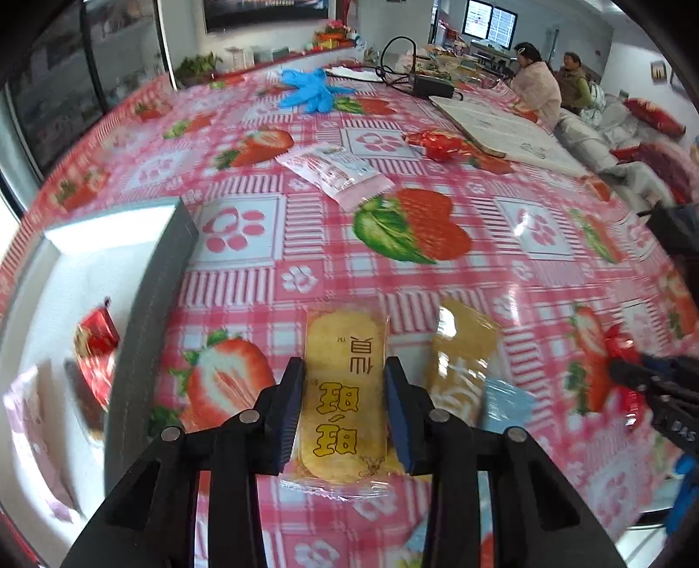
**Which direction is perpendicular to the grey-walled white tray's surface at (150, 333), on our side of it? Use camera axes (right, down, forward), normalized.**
[1.00, 0.04, 0.09]

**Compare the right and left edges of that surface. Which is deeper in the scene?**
The right edge.

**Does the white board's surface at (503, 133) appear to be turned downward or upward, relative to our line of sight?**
Upward.

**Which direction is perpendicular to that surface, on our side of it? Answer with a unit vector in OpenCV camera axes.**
[0.04, -0.54, -0.84]

